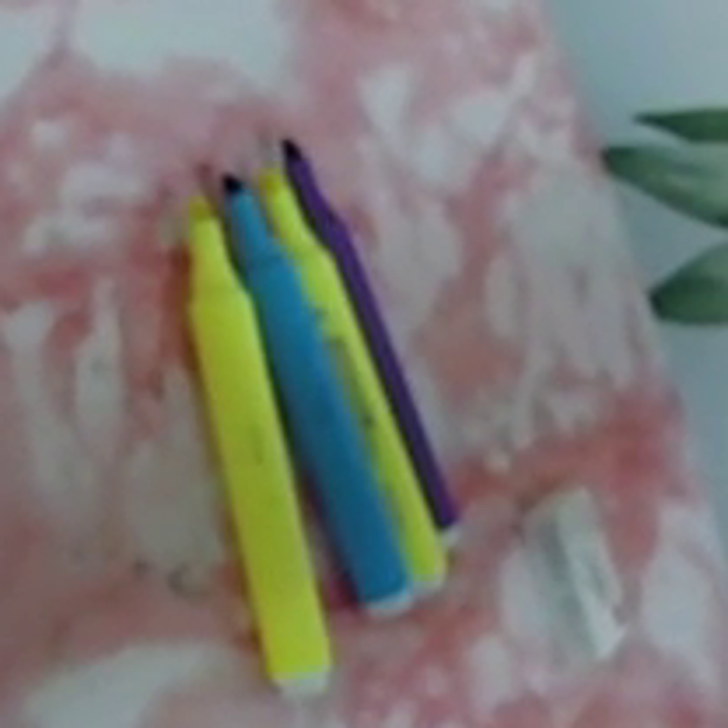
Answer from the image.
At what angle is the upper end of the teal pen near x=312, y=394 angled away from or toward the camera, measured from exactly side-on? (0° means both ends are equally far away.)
toward by 8°

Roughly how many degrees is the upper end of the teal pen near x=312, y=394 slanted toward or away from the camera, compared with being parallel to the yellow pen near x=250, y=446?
toward by 11°

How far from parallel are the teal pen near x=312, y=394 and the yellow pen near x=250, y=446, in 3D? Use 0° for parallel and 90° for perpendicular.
13°

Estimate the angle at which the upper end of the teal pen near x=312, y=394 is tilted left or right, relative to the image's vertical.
left by 19°

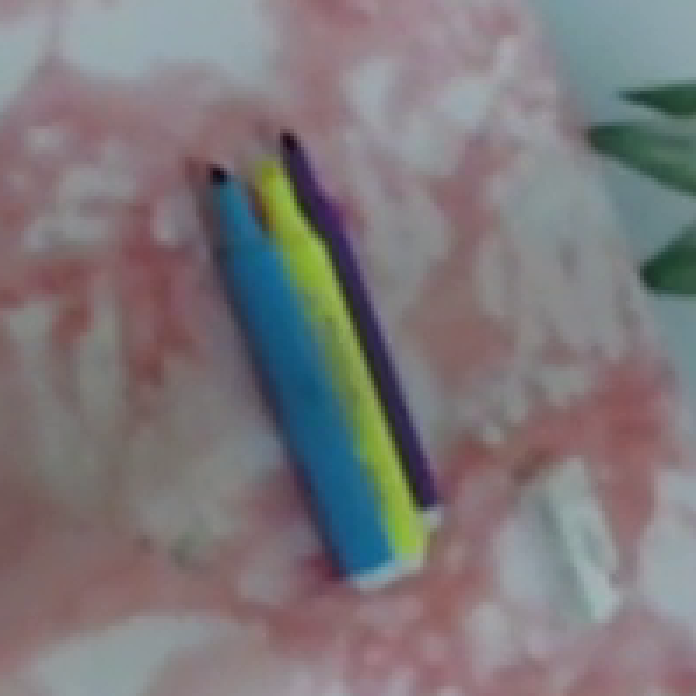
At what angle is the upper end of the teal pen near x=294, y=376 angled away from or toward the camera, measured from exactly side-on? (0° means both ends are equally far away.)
toward by 4°

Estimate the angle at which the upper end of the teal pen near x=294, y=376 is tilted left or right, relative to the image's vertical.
left by 21°

